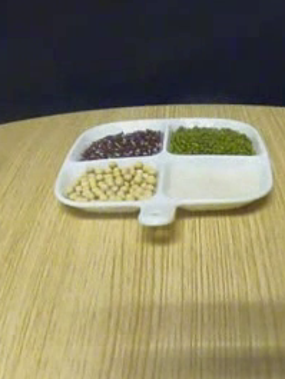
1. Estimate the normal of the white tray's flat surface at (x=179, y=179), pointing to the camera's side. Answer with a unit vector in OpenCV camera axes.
x=-0.13, y=-0.83, z=-0.55
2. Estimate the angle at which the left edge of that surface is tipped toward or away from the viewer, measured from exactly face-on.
7 degrees away from the viewer
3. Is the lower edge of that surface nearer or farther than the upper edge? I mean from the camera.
nearer
